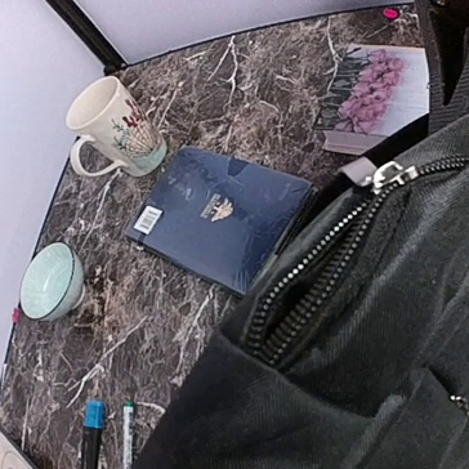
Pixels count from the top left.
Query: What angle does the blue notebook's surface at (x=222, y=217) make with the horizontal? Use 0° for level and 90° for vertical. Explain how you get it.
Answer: Normal (right, down, forward): [-0.43, -0.45, -0.78]
Up: [-0.44, -0.46, -0.77]
Result: 1°
